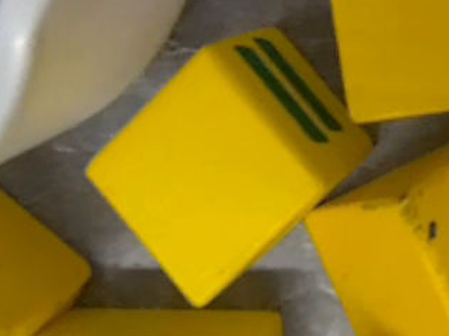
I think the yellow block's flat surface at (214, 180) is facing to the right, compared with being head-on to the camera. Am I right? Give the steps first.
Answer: Normal (right, down, forward): x=-0.38, y=0.25, z=-0.89
Result: no
